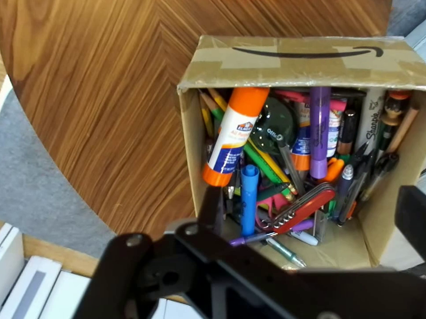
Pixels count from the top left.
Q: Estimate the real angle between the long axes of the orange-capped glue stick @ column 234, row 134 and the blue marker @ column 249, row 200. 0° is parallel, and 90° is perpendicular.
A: 21 degrees
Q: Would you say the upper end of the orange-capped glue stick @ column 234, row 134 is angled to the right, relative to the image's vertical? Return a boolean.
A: True
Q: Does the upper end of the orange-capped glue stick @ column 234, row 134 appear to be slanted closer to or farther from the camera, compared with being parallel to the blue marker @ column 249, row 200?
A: Farther
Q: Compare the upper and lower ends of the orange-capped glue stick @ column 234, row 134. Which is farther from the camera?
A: Lower
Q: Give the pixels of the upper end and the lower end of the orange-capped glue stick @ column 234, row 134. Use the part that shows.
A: column 255, row 81 and column 213, row 186
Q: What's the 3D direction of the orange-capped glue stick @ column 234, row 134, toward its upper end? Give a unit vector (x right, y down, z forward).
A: (0.29, -0.79, -0.54)
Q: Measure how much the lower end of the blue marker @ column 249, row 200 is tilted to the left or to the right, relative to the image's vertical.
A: 2 degrees left
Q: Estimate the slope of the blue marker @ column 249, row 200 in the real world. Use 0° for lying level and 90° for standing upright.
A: 3 degrees
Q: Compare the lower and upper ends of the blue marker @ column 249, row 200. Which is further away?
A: Lower
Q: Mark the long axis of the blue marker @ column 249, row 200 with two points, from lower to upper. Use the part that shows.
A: column 248, row 236 and column 250, row 164
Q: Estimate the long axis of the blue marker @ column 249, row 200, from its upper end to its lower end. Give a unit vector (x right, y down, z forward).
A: (0.05, 0.75, 0.66)
